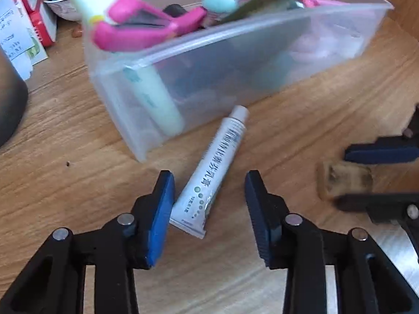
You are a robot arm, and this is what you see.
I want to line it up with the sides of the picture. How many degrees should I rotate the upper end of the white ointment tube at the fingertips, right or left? turn it 27 deg left
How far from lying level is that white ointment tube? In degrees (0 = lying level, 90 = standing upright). 0 deg
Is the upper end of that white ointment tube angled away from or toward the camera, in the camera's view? away
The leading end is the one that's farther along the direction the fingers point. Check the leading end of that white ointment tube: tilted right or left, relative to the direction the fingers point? right
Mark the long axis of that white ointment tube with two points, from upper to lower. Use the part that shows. [243, 106] and [181, 229]
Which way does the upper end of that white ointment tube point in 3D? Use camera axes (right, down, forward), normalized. (0.43, -0.82, 0.37)
